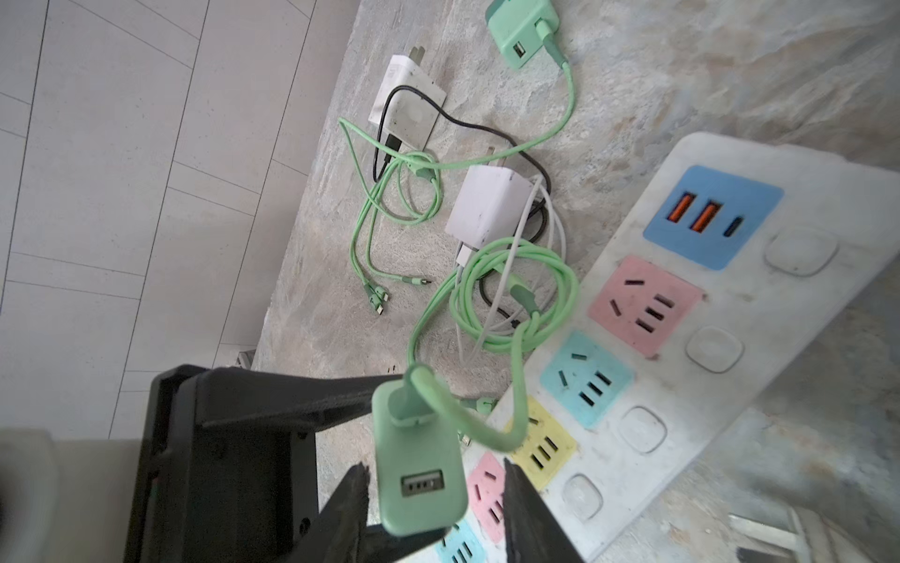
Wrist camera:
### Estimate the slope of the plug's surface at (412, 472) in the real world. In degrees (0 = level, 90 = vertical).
51 degrees.

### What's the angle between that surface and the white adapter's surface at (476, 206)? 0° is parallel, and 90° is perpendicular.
58 degrees.

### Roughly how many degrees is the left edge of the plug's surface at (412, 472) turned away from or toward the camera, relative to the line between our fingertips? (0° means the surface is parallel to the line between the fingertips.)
Toward by 6 degrees.

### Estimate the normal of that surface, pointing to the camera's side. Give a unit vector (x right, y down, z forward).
x=0.16, y=-0.43, z=-0.89

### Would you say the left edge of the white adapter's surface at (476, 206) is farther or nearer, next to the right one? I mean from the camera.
Farther.

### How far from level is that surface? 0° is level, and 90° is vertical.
8 degrees.

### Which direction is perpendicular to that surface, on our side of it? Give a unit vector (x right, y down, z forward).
x=-0.75, y=-0.20, z=-0.63

